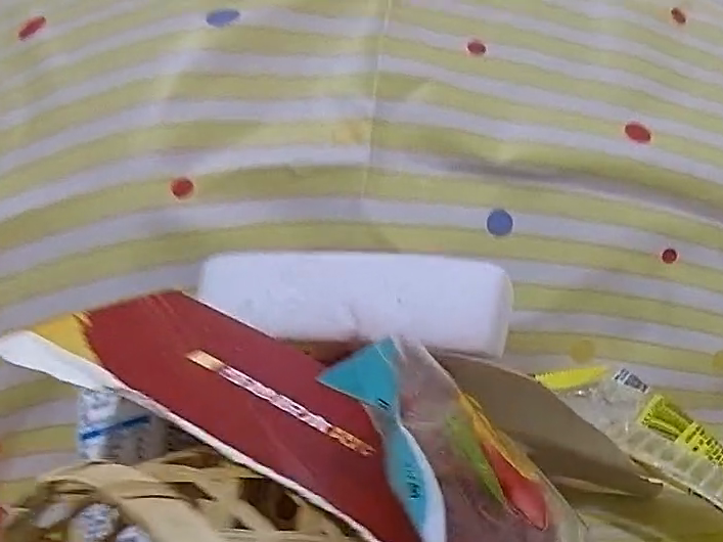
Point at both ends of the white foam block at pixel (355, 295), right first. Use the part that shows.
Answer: (512, 312) and (197, 295)
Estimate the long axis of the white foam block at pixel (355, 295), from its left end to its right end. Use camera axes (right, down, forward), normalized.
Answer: (0.97, 0.11, -0.24)
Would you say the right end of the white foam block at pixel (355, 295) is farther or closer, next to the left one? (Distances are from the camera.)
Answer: Closer
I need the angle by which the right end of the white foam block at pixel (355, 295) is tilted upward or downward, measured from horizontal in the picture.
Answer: 3° down
